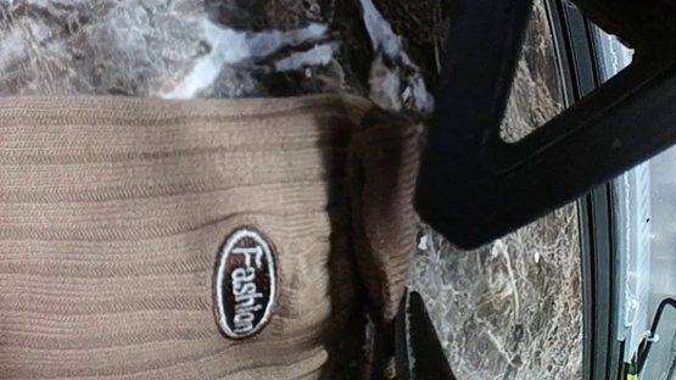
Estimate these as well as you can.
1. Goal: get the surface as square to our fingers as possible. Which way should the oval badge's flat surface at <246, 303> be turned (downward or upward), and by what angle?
Turn it 8 degrees downward.
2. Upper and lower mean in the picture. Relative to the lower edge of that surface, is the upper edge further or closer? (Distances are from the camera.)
Closer.
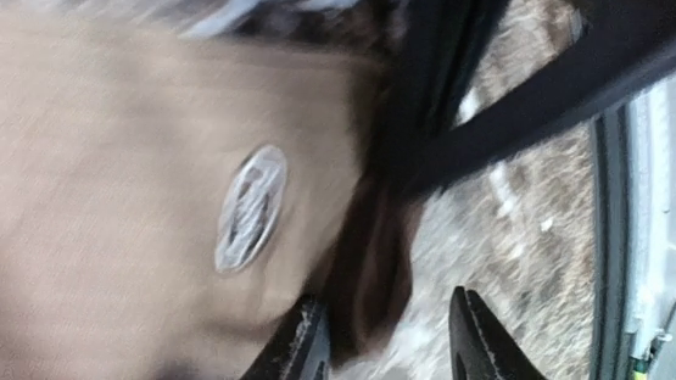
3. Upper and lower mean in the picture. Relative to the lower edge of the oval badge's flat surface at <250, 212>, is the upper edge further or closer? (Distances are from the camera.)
Closer.
